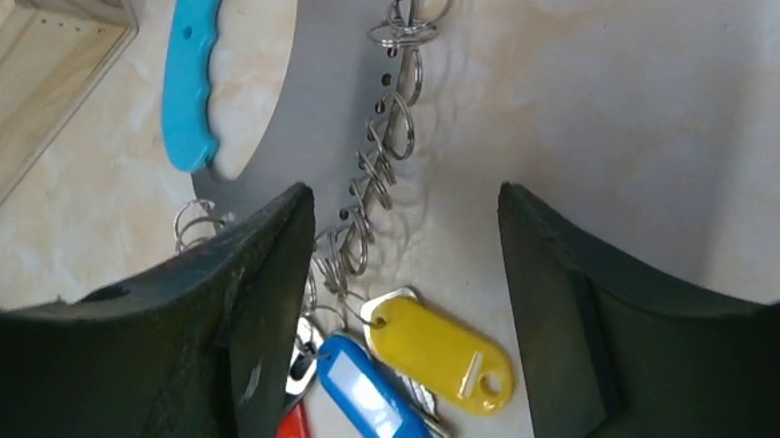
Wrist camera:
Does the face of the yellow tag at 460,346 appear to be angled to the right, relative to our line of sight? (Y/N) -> N
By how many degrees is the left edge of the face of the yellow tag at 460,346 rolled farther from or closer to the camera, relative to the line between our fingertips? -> Farther from the camera by 26 degrees
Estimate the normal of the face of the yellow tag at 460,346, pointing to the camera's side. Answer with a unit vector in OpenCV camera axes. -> x=-0.48, y=0.06, z=-0.87
